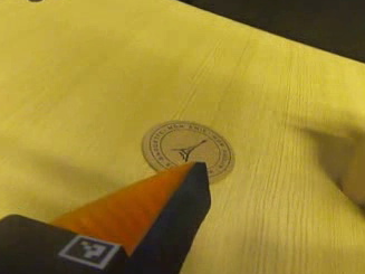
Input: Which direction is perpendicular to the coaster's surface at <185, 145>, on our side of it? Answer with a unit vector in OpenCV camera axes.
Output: (0.16, -0.62, -0.76)
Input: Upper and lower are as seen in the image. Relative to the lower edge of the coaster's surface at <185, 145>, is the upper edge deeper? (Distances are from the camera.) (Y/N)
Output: Y
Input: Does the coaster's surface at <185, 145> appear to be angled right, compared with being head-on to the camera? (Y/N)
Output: Y
